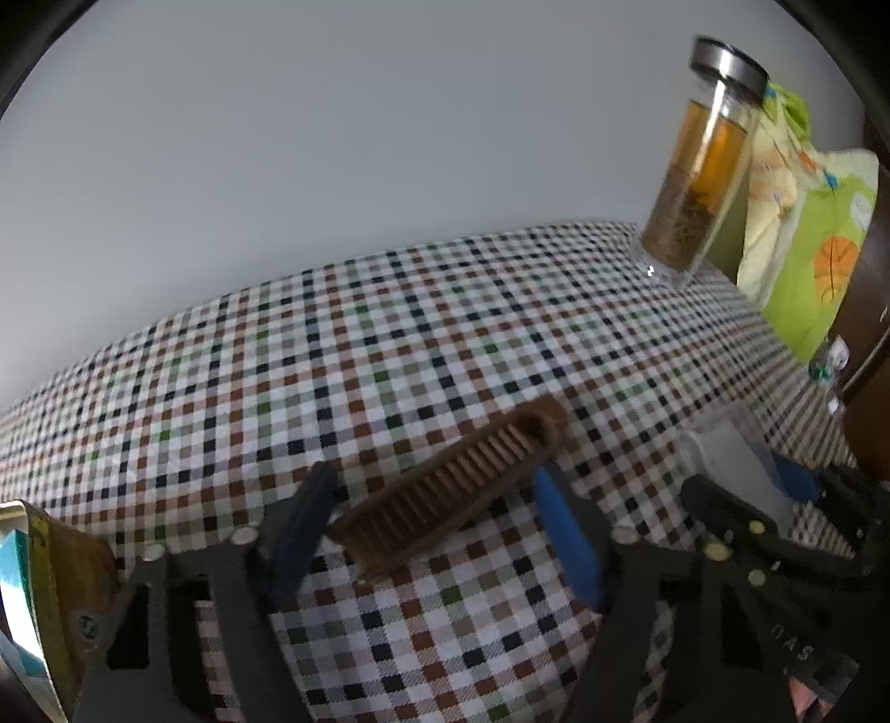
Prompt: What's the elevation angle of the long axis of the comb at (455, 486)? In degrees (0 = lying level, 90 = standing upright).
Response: 1 degree

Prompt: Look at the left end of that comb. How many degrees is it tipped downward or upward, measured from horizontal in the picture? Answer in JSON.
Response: {"direction": "down", "degrees": 35}

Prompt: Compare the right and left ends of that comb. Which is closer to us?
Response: left

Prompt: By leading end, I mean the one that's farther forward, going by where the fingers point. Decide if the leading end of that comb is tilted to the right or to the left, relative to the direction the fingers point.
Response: right

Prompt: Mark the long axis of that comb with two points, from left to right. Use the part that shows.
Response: (342, 558) and (561, 405)

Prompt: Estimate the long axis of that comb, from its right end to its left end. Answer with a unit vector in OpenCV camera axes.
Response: (-0.79, 0.43, -0.43)

